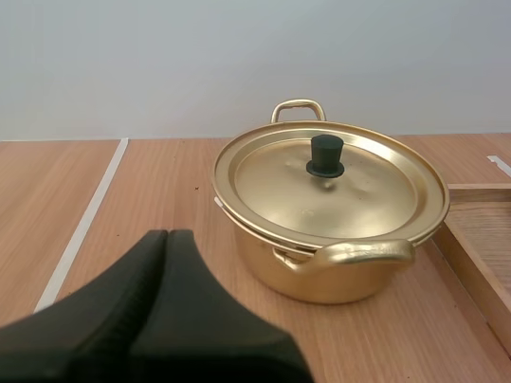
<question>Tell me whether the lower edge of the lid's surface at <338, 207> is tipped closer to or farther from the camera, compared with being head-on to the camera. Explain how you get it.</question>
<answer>Normal (right, down, forward): x=0.00, y=-0.81, z=-0.58
Result: closer to the camera</answer>
